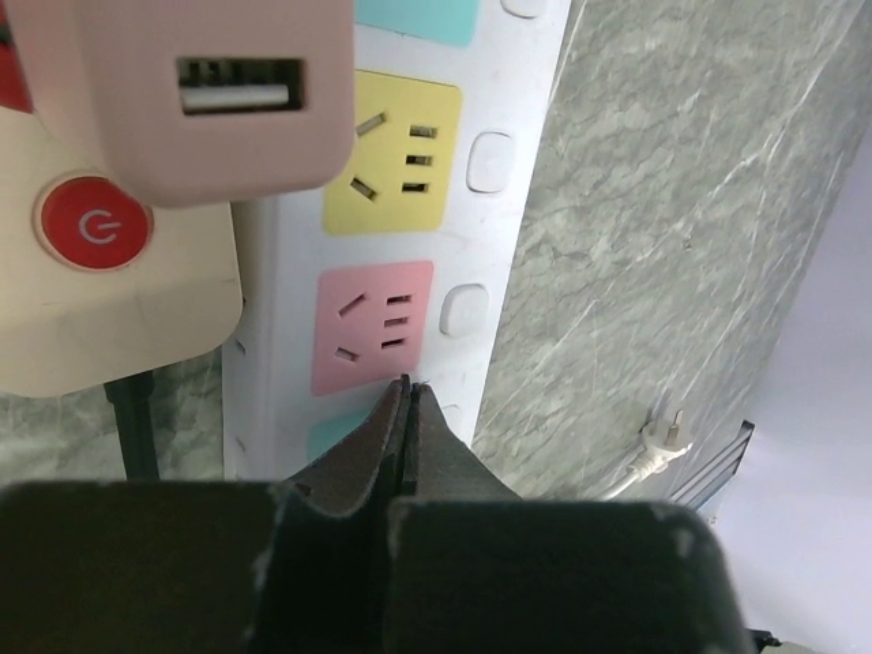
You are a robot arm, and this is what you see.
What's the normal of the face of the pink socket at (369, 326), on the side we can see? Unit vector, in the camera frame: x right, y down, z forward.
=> (0.64, 0.40, -0.65)
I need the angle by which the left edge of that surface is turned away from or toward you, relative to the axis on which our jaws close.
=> Toward by 41°.
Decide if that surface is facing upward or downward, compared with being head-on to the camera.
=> Down.
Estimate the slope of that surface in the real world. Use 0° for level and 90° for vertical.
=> 1°.
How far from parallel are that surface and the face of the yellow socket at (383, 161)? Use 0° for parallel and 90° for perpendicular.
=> 0°.
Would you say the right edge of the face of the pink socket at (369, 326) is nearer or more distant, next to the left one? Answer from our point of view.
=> More distant.
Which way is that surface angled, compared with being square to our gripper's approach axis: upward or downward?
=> Up.
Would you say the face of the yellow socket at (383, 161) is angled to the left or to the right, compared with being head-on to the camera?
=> Right.
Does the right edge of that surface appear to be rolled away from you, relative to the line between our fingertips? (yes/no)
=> Yes.
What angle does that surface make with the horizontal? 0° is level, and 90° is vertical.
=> 1°.
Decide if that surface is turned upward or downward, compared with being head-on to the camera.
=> Down.
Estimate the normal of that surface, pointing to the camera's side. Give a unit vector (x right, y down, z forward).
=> (0.64, 0.40, -0.65)
